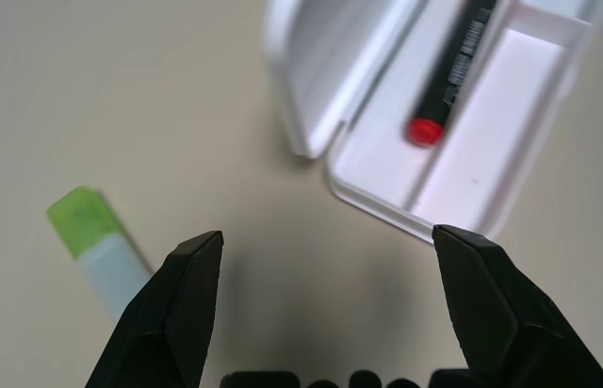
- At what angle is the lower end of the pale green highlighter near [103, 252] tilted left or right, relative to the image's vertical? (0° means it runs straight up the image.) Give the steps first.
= Ends: lower [136, 309]; upper [68, 191]
Result: 30 degrees right.
